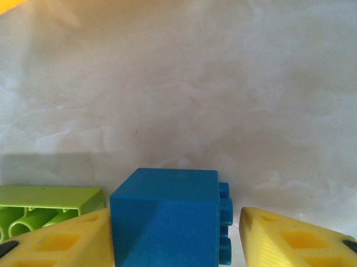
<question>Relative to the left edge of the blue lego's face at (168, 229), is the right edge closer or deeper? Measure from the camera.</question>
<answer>Closer</answer>
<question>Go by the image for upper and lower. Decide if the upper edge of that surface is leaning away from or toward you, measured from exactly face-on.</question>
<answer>Toward me</answer>
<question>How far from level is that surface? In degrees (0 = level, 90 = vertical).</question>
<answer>3°</answer>
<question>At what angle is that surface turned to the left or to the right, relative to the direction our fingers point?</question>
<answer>To the left by 6°</answer>
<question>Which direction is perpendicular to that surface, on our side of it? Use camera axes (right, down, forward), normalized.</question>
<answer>(-0.11, 0.13, -0.99)</answer>
